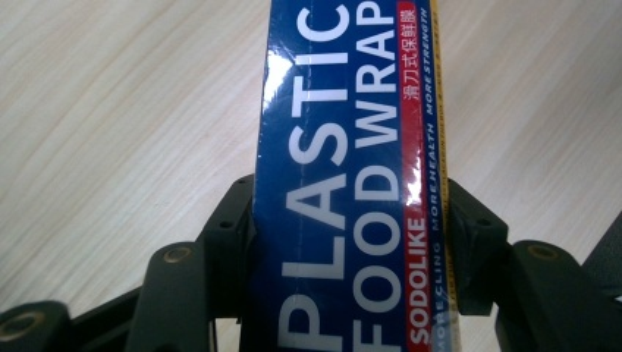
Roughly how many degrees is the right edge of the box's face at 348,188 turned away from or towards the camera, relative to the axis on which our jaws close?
towards by 7 deg
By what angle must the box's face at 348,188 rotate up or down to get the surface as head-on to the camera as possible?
turn it down by 12 deg
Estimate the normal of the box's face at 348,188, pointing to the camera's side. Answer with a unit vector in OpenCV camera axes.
(-0.13, -0.25, -0.96)
